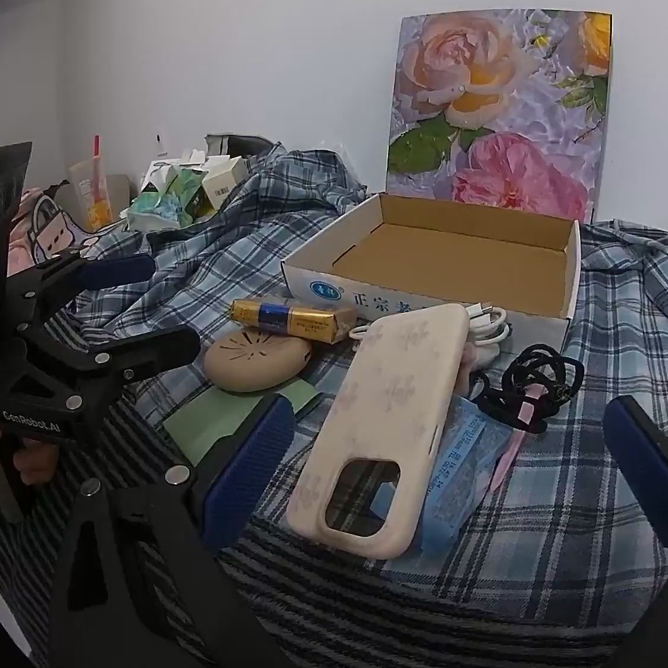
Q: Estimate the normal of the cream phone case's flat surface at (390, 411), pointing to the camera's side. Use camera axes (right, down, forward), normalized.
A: (-0.57, -0.69, -0.44)
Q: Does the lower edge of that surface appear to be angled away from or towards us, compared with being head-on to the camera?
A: Towards us.
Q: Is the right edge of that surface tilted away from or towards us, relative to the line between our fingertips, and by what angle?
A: 25° towards us.
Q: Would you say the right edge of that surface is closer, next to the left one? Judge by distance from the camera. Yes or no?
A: Yes.
